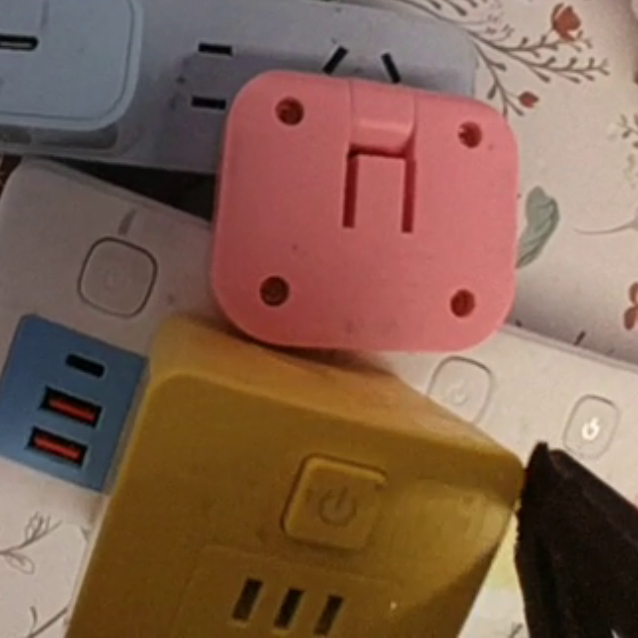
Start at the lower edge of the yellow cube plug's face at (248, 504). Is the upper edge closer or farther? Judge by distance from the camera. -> closer
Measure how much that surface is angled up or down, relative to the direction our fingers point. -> up by 32°
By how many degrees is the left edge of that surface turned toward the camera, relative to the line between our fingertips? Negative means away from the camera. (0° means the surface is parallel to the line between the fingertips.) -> 5
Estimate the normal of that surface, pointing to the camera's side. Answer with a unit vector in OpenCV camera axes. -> (0.20, 0.13, -0.97)
